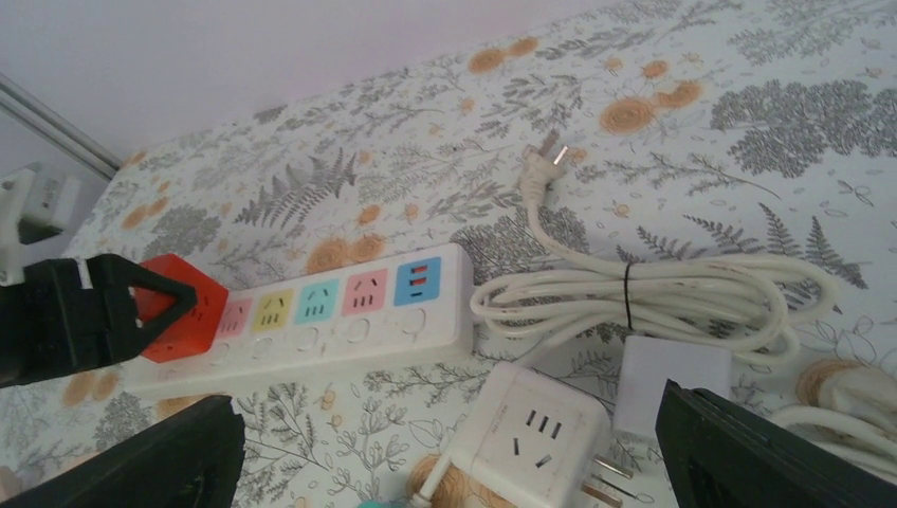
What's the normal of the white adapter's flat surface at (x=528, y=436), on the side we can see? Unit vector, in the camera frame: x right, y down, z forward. (-0.37, -0.52, -0.77)
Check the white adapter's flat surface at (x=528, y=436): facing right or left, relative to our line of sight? left
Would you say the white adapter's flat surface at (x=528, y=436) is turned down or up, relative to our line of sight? up
